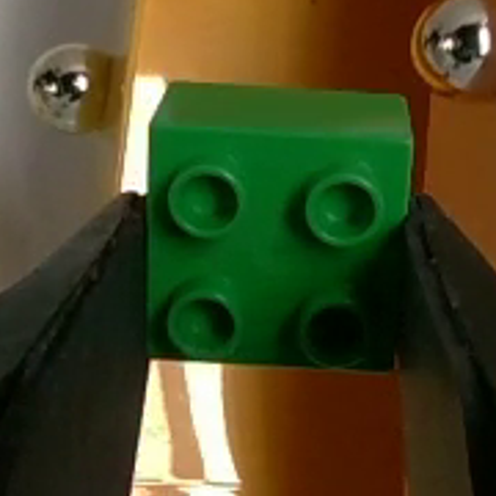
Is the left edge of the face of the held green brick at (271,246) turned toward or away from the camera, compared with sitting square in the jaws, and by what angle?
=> 2 degrees toward
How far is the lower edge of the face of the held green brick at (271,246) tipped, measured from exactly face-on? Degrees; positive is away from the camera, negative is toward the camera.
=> 23
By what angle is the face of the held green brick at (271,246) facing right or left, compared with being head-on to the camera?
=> 1 degree left
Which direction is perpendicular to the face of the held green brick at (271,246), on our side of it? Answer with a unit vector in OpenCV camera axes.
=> [-0.03, 0.39, -0.92]
